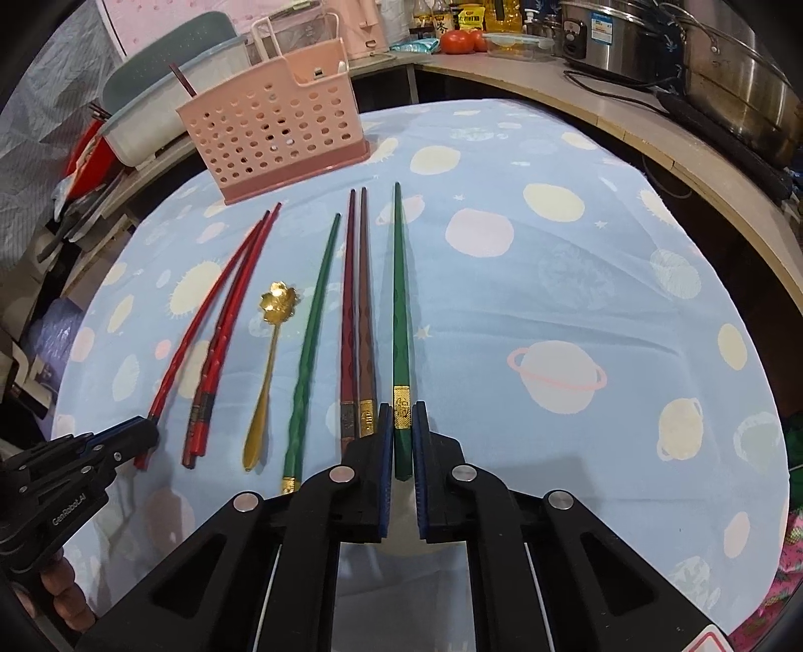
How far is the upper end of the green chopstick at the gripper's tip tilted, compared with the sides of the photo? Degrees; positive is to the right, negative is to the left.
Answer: -1
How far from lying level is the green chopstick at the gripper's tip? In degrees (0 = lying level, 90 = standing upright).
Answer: 7 deg
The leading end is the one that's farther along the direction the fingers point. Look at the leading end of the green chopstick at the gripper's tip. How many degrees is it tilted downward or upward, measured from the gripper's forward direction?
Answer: 36 deg up
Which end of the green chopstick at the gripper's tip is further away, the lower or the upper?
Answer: upper
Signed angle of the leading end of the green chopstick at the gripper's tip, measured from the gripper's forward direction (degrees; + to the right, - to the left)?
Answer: -2
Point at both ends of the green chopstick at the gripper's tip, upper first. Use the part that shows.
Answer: (x=398, y=182) and (x=404, y=481)
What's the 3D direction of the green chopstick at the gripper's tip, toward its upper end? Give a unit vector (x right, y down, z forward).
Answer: x=-0.02, y=-0.75, z=0.67
